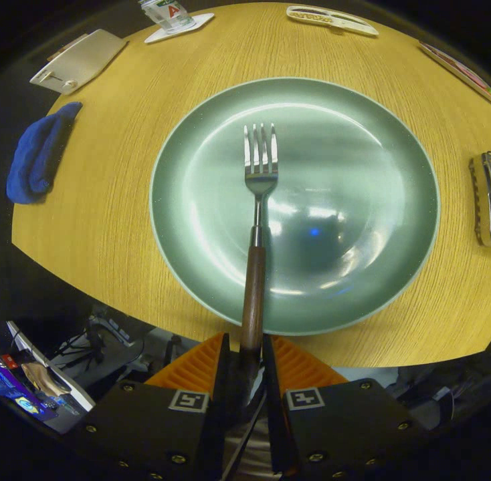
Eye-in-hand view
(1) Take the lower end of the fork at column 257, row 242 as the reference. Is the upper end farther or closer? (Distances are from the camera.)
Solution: farther
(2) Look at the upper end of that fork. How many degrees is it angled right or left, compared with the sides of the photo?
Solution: right by 3°
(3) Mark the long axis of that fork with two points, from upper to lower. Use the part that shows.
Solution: column 261, row 123 and column 248, row 361
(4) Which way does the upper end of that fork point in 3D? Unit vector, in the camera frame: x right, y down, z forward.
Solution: [0.06, -0.98, 0.21]
